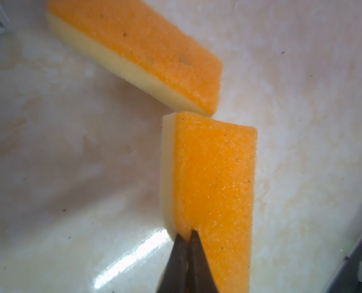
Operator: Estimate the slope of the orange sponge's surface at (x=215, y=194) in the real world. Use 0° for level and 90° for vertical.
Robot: 9 deg
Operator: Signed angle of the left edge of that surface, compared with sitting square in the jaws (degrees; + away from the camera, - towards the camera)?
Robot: -32
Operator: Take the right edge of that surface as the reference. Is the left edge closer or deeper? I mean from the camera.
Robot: closer
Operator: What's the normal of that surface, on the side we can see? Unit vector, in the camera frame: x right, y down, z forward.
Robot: [0.52, 0.00, -0.85]
